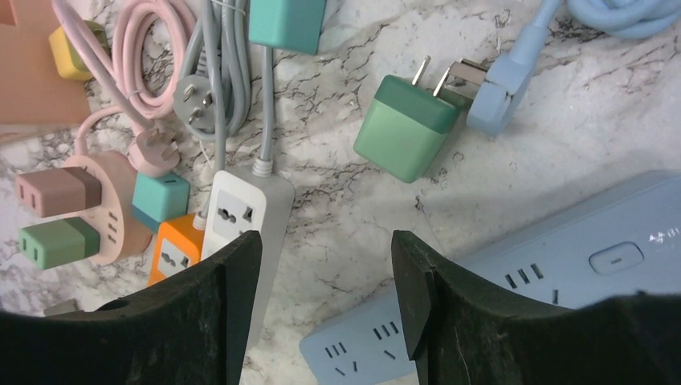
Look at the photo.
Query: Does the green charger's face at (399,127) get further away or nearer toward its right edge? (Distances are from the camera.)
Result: nearer
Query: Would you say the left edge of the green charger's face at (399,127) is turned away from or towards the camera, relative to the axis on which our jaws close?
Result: away
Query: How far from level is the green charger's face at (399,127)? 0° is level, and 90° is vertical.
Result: 1 deg
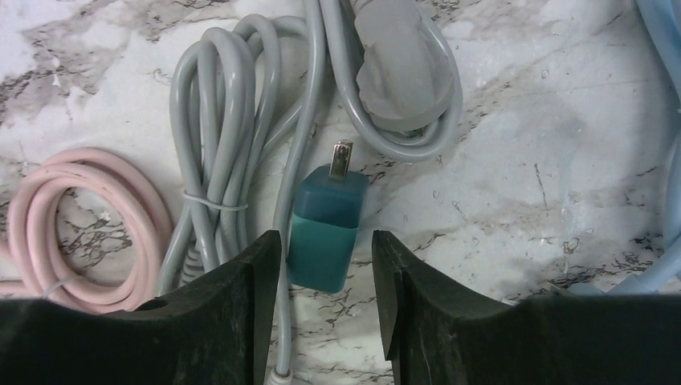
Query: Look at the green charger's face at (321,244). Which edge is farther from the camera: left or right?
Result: left
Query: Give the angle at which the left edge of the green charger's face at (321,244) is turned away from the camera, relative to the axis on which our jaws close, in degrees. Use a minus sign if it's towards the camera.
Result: 8
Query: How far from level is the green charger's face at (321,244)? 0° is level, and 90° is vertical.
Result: 3 deg
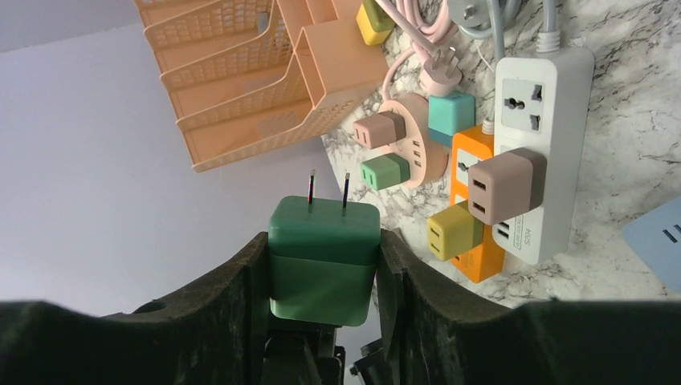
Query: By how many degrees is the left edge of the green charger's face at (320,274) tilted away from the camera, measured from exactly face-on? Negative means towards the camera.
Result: 6
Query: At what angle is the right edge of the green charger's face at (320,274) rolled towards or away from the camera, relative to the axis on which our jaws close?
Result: towards by 2 deg
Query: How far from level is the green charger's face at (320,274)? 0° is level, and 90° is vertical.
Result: 66 deg
